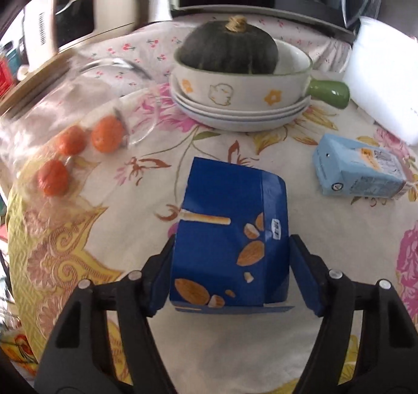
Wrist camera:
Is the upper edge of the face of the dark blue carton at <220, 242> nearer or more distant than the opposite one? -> more distant
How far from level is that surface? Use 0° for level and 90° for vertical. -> 8 degrees
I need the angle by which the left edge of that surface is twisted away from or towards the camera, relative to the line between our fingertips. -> towards by 12 degrees
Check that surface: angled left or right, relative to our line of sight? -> right
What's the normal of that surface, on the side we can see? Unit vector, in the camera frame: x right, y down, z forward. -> x=0.10, y=-0.49, z=-0.87
